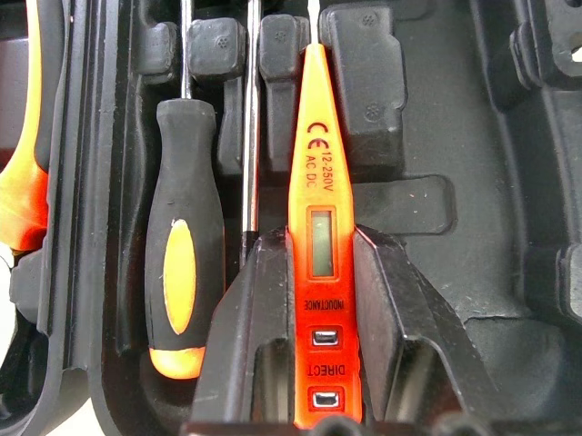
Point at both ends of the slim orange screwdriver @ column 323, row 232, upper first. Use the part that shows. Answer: column 314, row 43 and column 331, row 428
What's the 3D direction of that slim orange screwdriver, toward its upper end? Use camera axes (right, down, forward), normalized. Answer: [-0.03, -0.99, 0.15]
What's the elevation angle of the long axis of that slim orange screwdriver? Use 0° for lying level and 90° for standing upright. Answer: 2°
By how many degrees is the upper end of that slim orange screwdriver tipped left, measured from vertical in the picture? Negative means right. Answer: 2
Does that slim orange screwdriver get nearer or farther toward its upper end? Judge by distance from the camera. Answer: Farther
